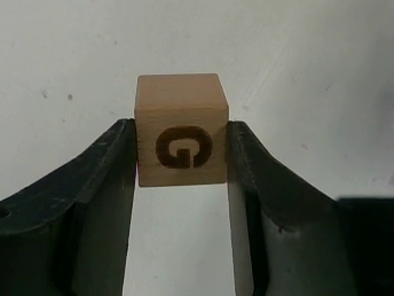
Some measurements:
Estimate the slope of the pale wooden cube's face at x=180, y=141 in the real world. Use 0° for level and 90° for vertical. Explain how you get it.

Normal (right, down, forward): (0.14, 0.44, -0.89)
Up: (-0.07, -0.14, -0.99)
Result: 36 degrees

